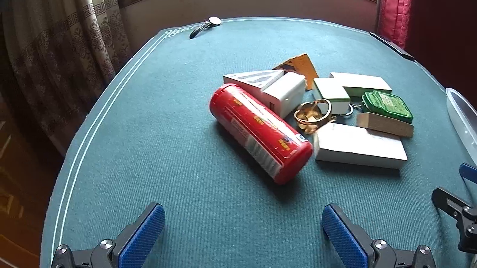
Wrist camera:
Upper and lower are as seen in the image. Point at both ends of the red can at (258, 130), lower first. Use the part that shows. (298, 172) and (216, 90)
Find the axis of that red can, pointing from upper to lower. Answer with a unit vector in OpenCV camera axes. (0.56, 0.62, -0.55)
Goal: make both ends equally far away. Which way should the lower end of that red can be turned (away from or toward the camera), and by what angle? Turn it away from the camera by 33°
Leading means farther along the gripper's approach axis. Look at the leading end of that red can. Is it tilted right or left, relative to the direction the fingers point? Left
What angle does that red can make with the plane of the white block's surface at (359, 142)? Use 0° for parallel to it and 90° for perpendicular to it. 1°
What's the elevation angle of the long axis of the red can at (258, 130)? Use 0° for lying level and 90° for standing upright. 3°
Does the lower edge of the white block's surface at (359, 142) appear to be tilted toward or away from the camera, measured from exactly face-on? Toward
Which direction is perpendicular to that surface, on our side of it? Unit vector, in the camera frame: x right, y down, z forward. (-0.06, -0.65, -0.76)
